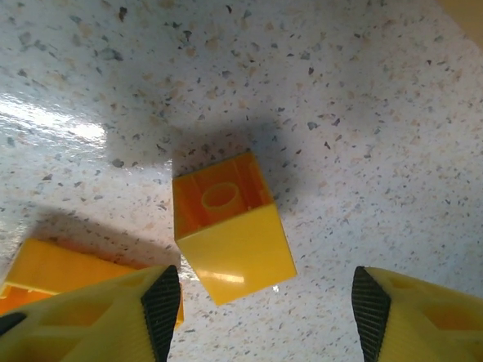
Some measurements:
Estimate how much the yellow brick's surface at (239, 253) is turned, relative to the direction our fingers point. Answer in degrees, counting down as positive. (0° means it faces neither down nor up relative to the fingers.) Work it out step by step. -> Normal (right, down, forward): x=0.19, y=0.56, z=-0.80
Fingers: x=0.07, y=-0.50, z=0.86
Result: 6
